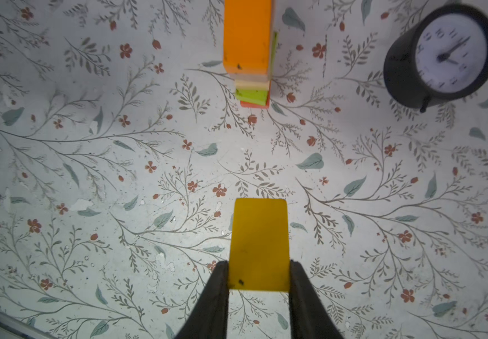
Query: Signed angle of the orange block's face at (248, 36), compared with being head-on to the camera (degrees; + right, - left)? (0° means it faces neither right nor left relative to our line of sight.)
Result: -8
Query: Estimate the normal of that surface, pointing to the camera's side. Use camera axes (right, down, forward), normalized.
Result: x=-0.15, y=0.12, z=-0.98
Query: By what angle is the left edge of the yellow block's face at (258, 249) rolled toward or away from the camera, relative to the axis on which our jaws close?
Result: 2° away from the camera
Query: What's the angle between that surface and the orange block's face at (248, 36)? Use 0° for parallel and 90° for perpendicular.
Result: 32°
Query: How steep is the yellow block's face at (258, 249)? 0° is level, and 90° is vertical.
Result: 31°
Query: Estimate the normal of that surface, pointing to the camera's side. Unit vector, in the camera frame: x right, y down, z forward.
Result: x=-0.09, y=-0.43, z=-0.90
